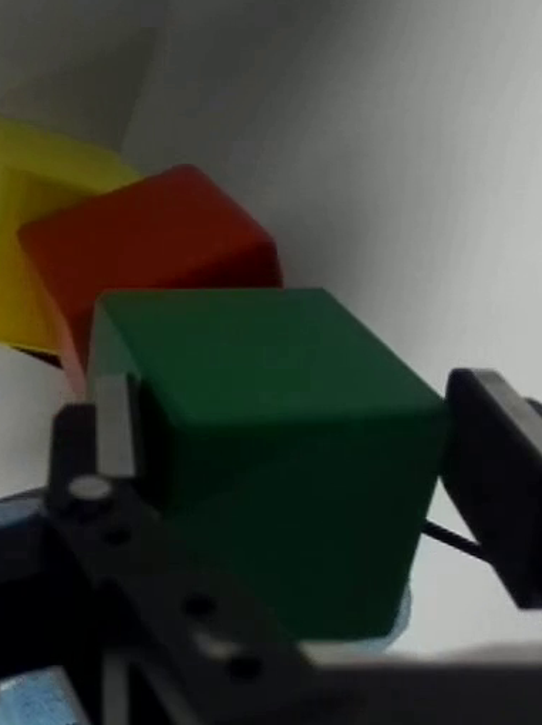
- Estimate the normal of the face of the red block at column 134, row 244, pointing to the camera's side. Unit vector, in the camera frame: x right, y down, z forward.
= (-0.18, -0.73, -0.65)
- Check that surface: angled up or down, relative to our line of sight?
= up
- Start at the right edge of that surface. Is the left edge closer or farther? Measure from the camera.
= farther
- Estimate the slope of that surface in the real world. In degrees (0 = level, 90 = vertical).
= 88°
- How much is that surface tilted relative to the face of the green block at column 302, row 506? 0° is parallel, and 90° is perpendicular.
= 82°
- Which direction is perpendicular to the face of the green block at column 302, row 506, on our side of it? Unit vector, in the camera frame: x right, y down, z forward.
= (0.32, 0.46, -0.83)
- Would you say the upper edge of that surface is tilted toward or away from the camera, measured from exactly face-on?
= toward the camera
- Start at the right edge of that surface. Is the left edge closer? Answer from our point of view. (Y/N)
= Y
